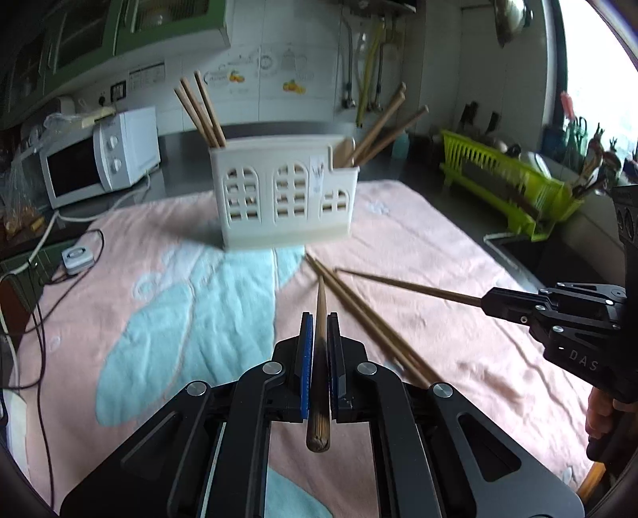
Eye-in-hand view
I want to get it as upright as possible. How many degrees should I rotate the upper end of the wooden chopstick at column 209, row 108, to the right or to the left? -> turn it right by 17 degrees
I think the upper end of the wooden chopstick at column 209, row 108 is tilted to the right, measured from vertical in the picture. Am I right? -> nope
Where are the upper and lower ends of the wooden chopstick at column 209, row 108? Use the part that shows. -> column 196, row 70 and column 224, row 147
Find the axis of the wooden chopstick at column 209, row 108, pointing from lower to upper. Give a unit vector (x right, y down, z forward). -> x=-0.24, y=-0.74, z=-0.62
